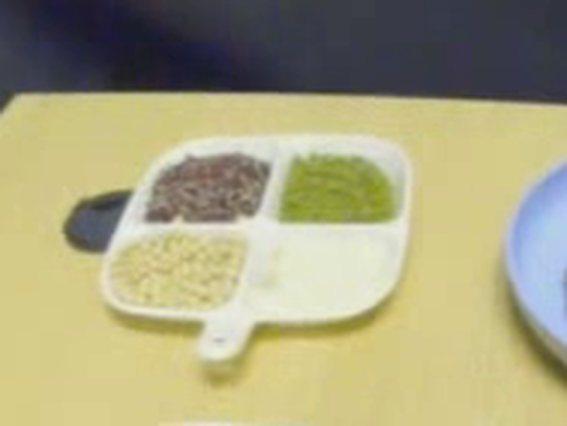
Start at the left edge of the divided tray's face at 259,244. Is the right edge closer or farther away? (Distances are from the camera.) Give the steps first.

Normal (right, down, forward): [-0.10, -0.77, -0.63]
Result: closer

